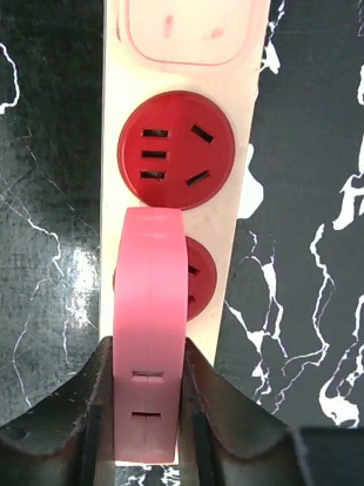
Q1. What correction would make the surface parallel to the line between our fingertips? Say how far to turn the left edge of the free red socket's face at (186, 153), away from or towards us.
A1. Turn it away from us by 5°.

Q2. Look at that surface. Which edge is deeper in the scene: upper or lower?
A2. Lower.

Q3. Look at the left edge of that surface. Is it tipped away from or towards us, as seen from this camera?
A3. Towards.

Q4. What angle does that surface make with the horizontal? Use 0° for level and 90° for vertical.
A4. 3°.

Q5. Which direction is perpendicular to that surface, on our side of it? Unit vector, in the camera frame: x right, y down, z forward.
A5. [0.14, 0.43, -0.89]

